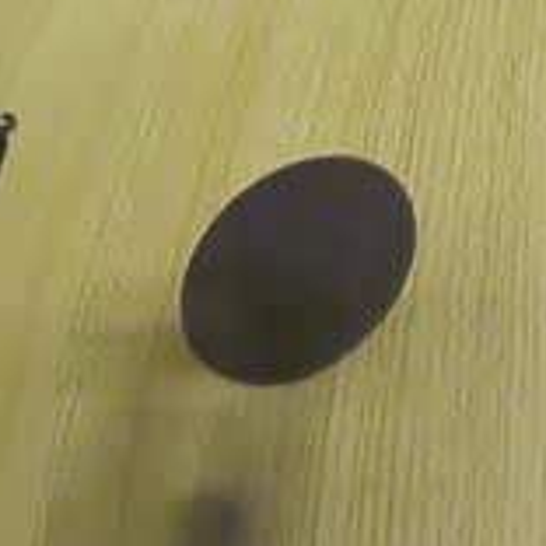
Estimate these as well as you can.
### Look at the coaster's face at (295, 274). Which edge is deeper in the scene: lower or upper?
the upper edge

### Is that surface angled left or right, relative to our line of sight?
left

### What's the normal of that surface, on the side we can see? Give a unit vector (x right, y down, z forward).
[-0.51, -0.50, -0.70]

